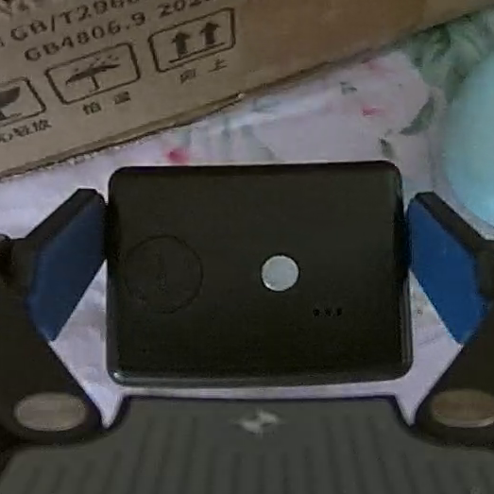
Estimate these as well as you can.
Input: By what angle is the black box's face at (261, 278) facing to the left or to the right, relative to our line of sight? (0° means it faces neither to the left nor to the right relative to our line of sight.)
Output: 0 deg.
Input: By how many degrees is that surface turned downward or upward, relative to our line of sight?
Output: 0 deg.
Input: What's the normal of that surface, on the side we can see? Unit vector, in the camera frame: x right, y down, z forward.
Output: [-0.03, -0.05, -1.00]
